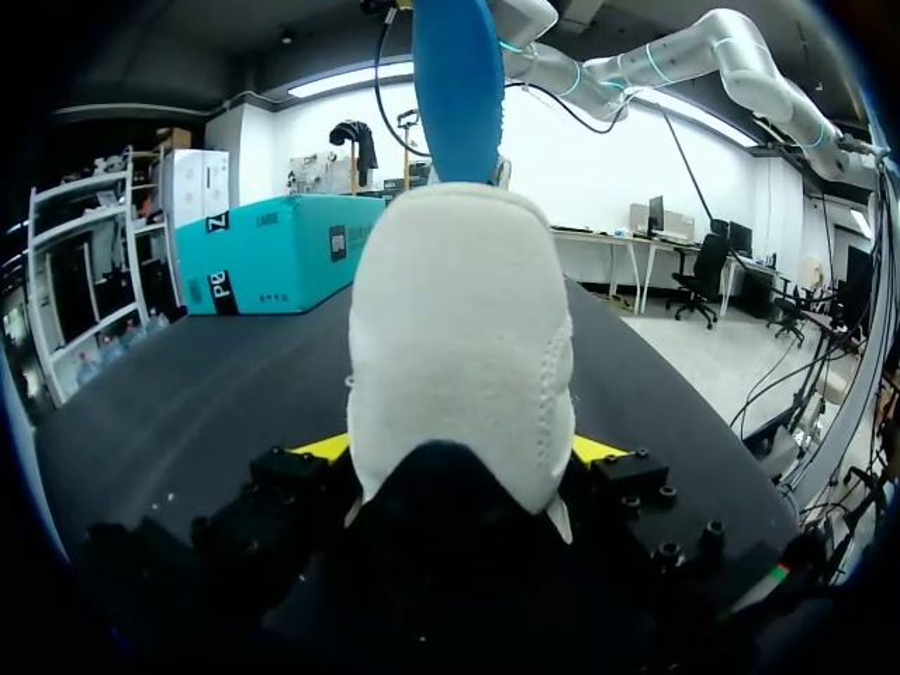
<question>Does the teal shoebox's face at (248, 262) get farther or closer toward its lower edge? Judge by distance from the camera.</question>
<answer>Farther</answer>
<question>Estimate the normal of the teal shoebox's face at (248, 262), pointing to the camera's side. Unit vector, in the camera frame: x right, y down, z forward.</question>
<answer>(-0.06, 0.42, -0.90)</answer>
